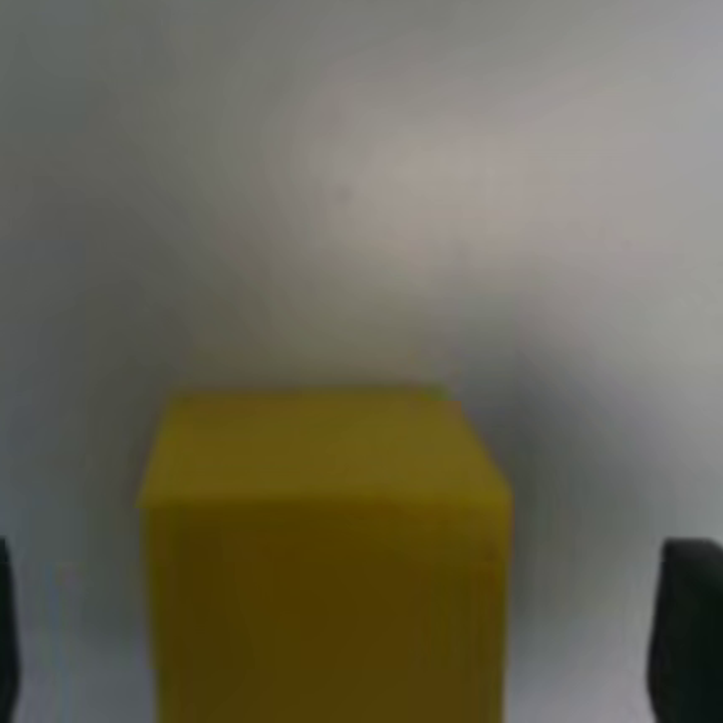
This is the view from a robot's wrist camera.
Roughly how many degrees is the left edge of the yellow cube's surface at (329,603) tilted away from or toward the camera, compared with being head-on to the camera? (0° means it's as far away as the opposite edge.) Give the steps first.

Normal (right, down, forward): [0.07, 0.30, -0.95]
Result: 3° toward the camera.

